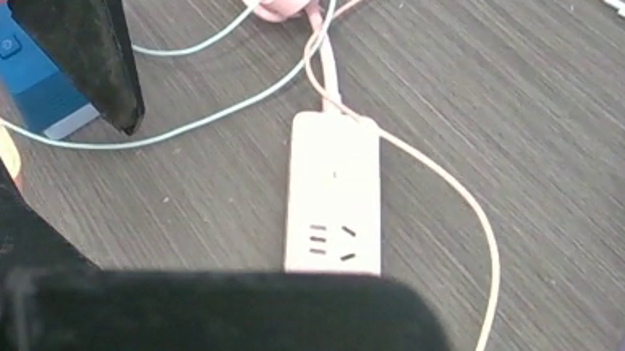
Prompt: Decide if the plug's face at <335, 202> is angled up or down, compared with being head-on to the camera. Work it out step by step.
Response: Normal (right, down, forward): x=0.12, y=-0.35, z=-0.93
Result: up

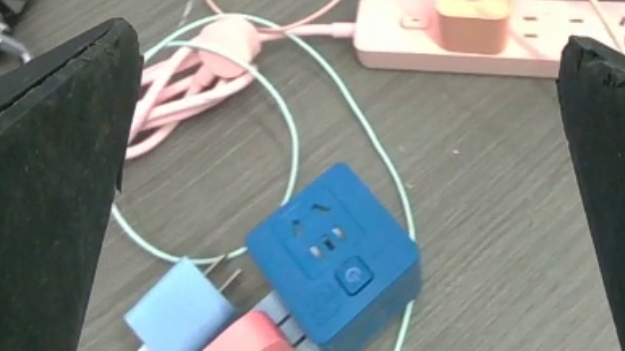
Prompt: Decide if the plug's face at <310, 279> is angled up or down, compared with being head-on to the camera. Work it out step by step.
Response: Normal (right, down, forward): x=-0.14, y=-0.37, z=-0.92
Result: up

